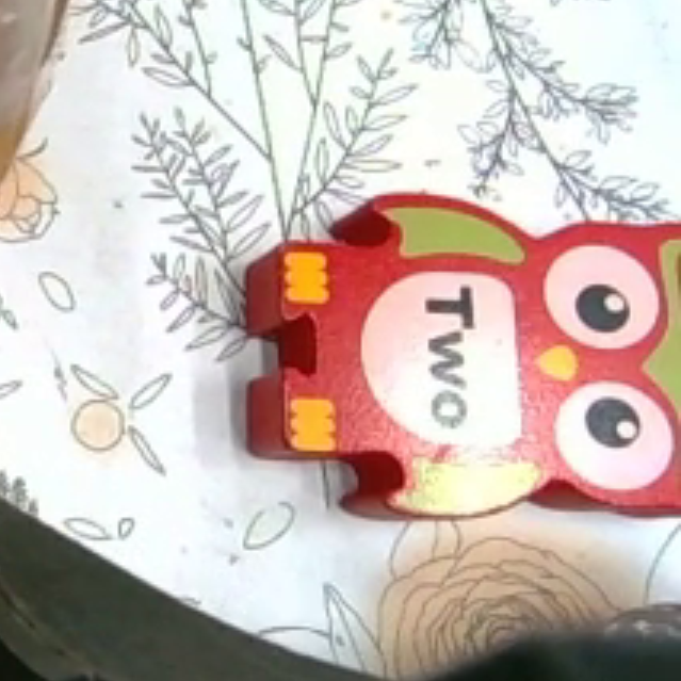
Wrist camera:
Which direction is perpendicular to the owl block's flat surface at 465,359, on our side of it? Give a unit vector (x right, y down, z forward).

[0.37, -0.17, -0.91]

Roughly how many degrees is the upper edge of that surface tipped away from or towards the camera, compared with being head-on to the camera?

Away from the camera by 10 degrees.

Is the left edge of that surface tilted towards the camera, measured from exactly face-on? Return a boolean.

True

